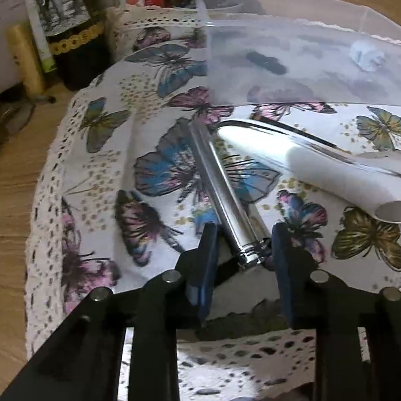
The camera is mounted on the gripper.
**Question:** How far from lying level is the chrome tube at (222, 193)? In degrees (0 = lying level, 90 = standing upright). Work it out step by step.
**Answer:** Ends: upper (191, 119); lower (254, 265)
Axis, lower to upper (right, down, forward): (-0.30, -0.82, 0.50)
Up: (-0.06, -0.49, -0.87)
Result: 1°

